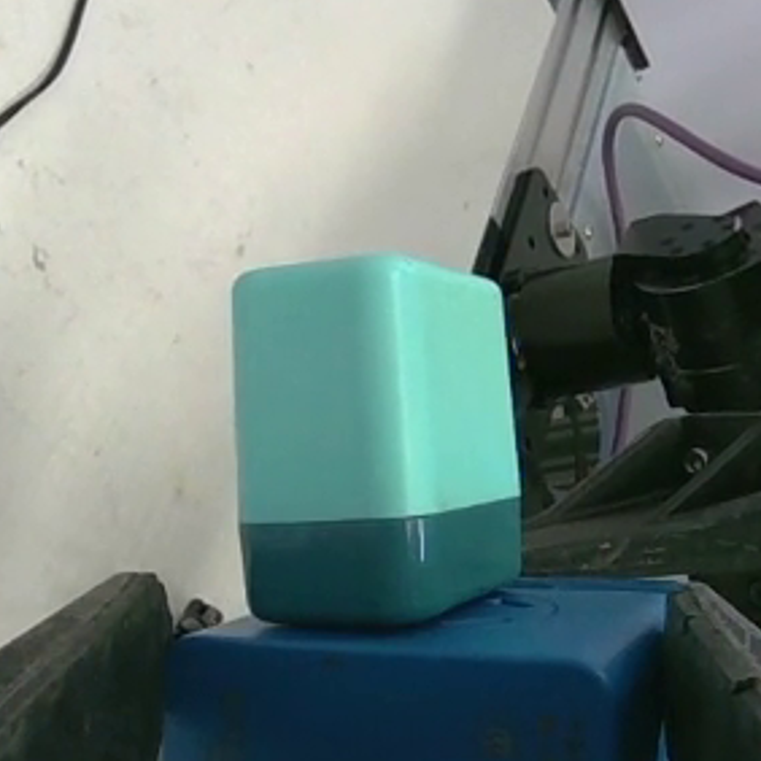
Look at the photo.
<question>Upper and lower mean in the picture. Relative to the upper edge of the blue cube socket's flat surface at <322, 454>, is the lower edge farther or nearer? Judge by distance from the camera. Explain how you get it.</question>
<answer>Normal (right, down, forward): [-0.40, -0.23, -0.89]
Result: Nearer</answer>
